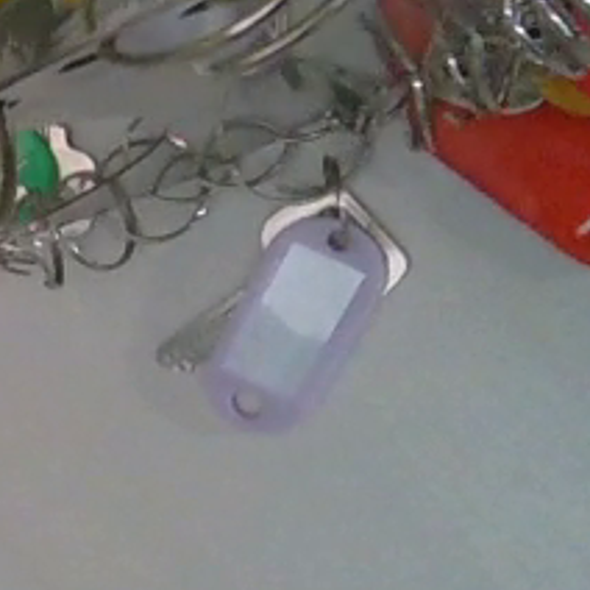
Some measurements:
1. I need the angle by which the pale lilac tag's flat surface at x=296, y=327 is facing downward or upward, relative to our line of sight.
down by 12 degrees
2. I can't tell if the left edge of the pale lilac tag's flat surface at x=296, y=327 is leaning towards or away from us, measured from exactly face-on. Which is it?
away
